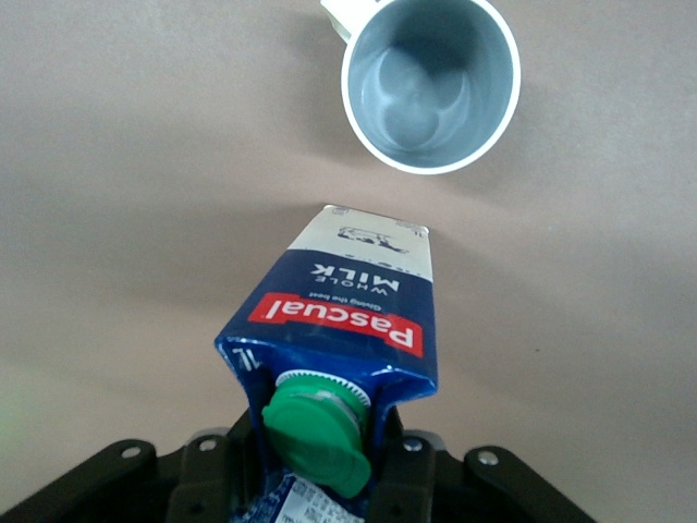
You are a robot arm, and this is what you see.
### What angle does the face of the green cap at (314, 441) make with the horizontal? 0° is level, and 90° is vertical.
13 degrees

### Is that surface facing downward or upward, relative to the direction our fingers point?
Down

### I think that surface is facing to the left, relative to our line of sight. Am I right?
Yes

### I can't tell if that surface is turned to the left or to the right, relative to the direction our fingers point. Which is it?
Left

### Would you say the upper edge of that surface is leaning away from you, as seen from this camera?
No

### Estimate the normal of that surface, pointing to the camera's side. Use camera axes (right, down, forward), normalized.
[-0.29, 0.38, -0.88]

